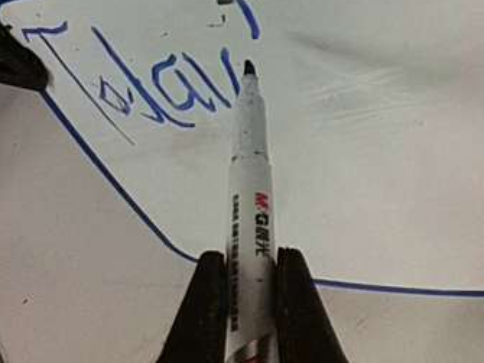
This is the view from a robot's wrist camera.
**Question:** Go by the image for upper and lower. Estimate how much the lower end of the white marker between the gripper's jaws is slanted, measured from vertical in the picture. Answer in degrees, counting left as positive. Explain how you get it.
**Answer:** Ends: lower (252,362); upper (249,61)
Result: -1

